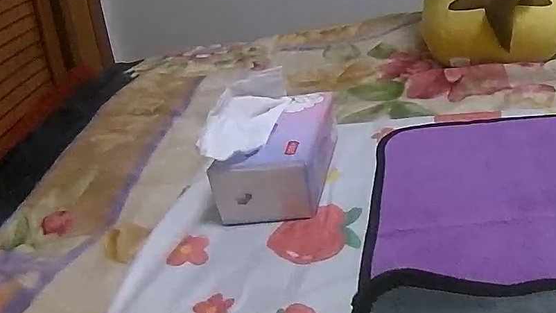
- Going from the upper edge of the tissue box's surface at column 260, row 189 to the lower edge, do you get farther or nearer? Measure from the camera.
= Farther
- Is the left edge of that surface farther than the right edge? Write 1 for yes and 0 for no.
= 1
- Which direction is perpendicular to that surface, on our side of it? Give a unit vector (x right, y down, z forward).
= [-0.23, 0.43, -0.87]
